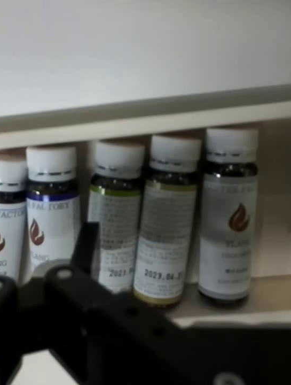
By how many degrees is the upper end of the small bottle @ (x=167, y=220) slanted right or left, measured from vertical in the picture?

7 degrees right

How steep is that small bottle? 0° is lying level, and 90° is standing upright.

1 degree

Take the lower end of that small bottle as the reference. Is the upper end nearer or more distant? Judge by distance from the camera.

Nearer

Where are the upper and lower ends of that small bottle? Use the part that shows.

(x=177, y=136) and (x=156, y=306)

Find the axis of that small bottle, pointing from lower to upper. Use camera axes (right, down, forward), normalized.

[0.10, -0.97, -0.23]

